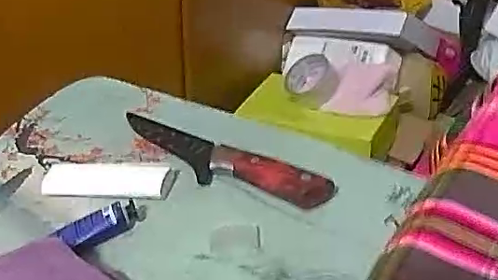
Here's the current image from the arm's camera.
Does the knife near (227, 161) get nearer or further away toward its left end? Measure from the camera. further away
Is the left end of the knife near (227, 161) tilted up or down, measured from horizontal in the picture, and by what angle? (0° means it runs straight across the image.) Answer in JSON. {"direction": "up", "degrees": 20}
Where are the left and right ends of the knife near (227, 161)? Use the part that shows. (123, 124) and (332, 200)
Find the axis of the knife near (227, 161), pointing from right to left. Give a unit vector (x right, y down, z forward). [-0.76, -0.27, 0.59]
